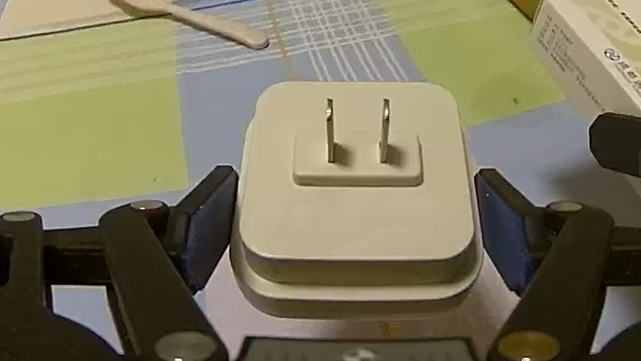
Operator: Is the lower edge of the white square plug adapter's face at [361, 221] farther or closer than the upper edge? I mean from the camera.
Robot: Closer
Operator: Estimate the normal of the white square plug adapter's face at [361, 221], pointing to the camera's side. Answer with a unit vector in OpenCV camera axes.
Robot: (-0.04, -0.56, -0.83)
